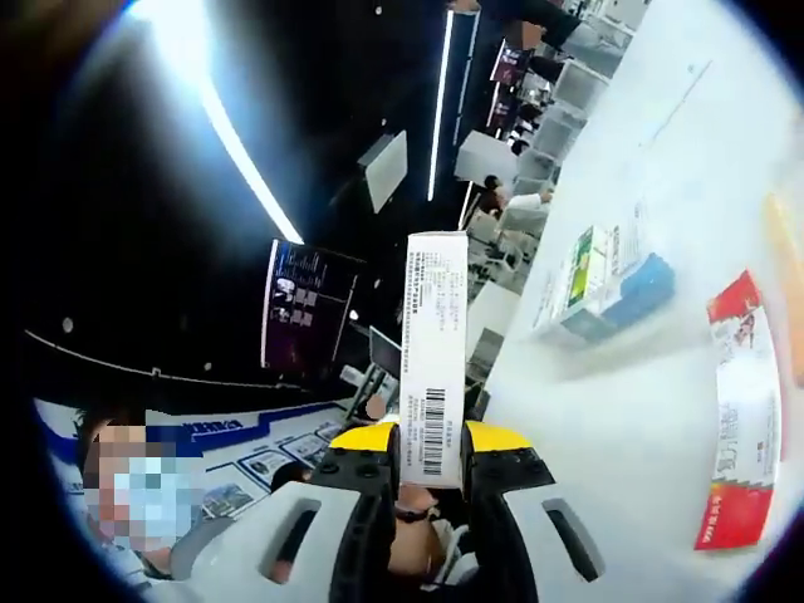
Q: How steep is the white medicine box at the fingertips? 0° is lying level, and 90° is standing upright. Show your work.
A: Ends: lower (430, 489); upper (438, 230)
Axis, upper to lower (right, down, forward): x=-0.06, y=0.97, z=-0.24
Up: x=-0.88, y=-0.43, z=0.18
Result: 24°
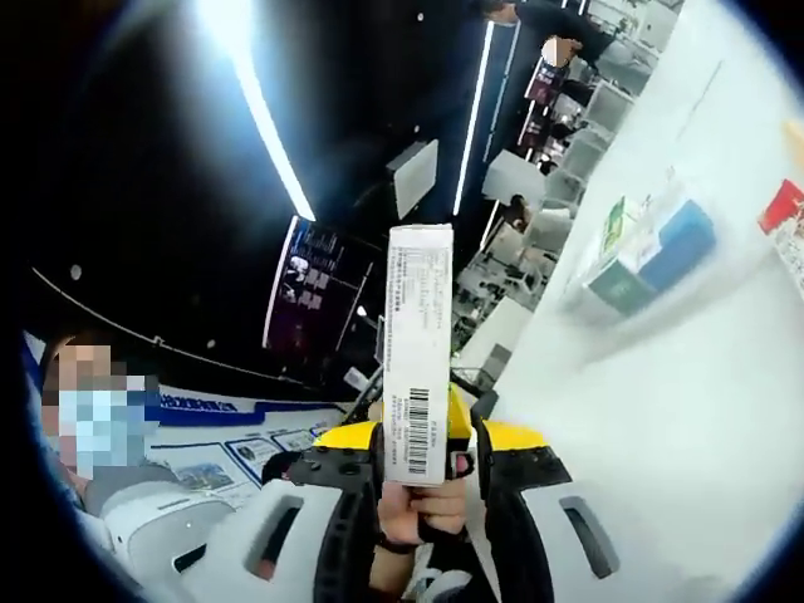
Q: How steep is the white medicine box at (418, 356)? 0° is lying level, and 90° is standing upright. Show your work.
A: Ends: upper (422, 224); lower (416, 487)
Axis, lower to upper (right, down, forward): x=0.03, y=-0.99, z=0.11
Up: x=-0.82, y=-0.52, z=0.26
Result: 31°
